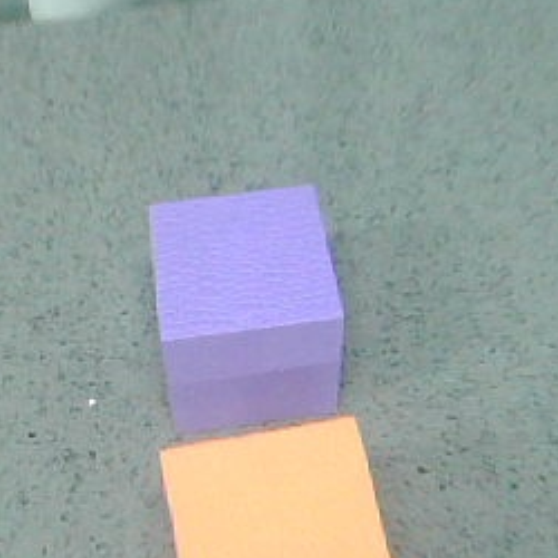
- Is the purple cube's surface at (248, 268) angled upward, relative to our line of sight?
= yep
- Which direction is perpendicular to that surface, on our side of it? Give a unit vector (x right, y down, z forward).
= x=0.01, y=-0.63, z=-0.78
